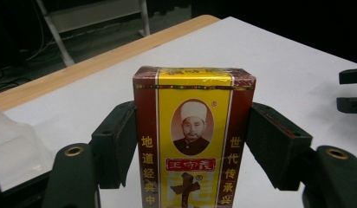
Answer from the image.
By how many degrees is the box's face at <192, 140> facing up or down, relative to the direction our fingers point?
down by 3 degrees
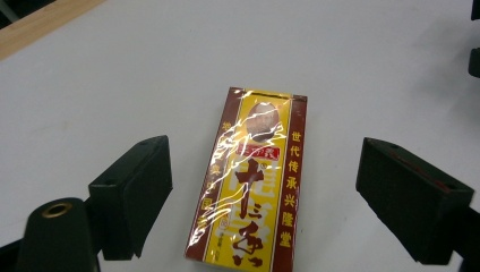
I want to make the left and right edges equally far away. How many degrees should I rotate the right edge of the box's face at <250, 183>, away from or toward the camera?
0 degrees
